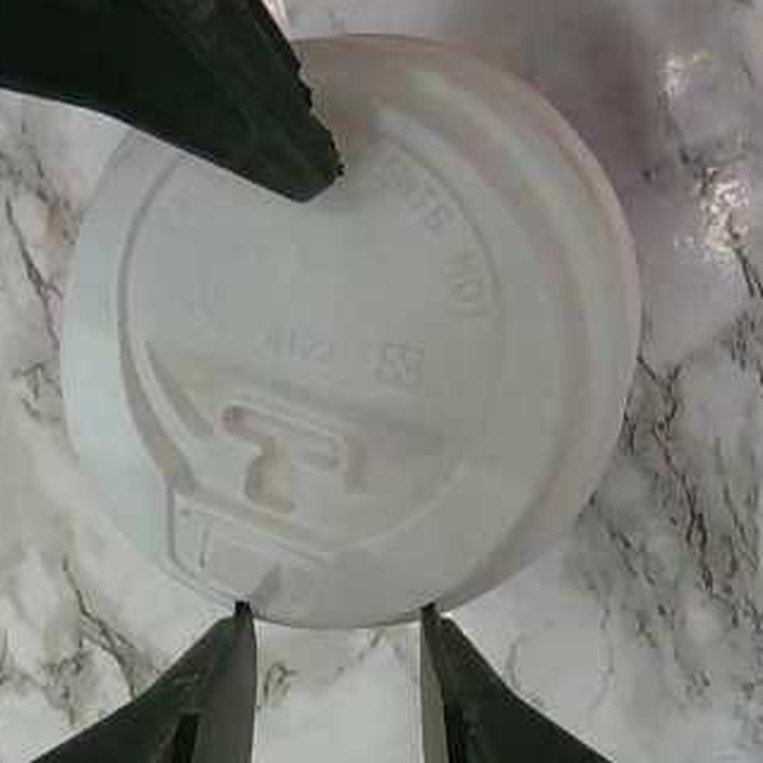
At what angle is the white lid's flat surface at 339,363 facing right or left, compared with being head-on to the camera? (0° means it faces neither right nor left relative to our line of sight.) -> 19° left.
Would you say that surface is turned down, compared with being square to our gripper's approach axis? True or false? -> False.
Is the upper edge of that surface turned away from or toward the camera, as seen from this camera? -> Toward.
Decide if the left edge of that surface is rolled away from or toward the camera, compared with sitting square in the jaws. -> Away.
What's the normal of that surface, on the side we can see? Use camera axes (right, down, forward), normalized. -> [-0.28, 0.15, -0.95]
